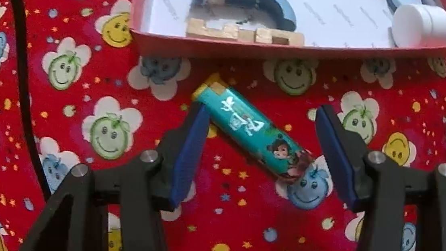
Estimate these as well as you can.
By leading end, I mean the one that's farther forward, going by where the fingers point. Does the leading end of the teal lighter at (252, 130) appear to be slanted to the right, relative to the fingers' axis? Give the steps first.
Ends: left (202, 83); right (303, 174)
Axis, right to left (right, down, forward): (-0.72, -0.69, 0.08)
Fingers: (0.13, -0.56, 0.82)
Result: no
